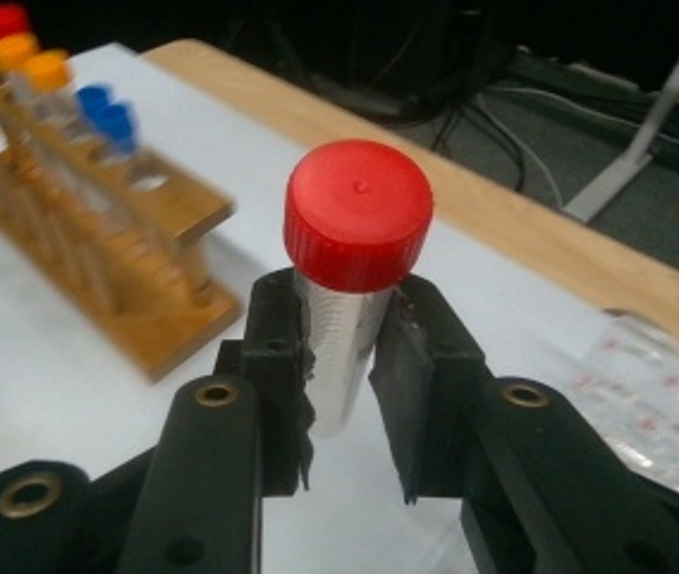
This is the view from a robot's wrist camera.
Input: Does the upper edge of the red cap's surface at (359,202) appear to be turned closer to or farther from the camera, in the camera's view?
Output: farther
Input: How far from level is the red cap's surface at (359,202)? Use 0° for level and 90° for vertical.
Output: 15°
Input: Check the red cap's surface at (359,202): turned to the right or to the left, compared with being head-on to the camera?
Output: right
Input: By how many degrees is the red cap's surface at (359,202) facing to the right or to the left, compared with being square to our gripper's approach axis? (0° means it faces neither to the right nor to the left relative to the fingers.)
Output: 4° right
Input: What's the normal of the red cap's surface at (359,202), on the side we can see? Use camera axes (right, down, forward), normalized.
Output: [0.14, -0.46, -0.88]
